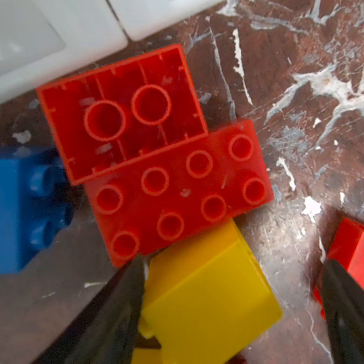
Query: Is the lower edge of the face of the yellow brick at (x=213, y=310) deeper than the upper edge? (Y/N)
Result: Y
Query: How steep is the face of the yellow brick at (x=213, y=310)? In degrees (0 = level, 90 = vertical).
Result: 2 degrees
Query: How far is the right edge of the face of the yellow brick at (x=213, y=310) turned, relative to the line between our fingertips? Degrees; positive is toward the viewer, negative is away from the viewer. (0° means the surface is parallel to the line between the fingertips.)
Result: -8
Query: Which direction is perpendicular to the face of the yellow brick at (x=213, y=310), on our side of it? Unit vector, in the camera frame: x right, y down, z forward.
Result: [-0.03, 0.25, -0.97]
